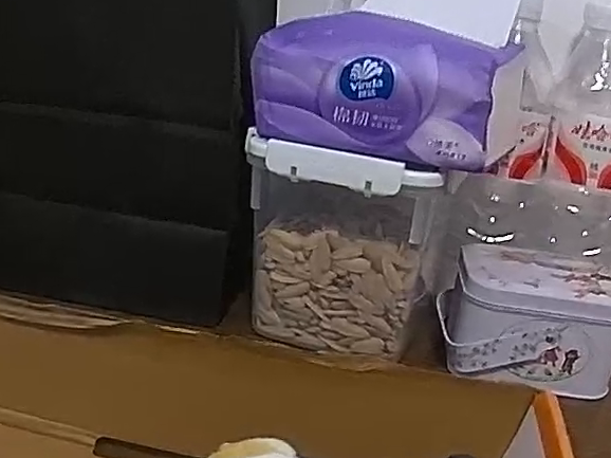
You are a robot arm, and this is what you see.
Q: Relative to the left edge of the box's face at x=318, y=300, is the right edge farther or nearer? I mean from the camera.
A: Nearer.
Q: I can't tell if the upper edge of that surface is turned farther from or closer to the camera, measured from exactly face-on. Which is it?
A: Closer to the camera.
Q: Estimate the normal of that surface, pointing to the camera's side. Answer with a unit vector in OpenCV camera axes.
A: [-0.32, 0.27, -0.91]
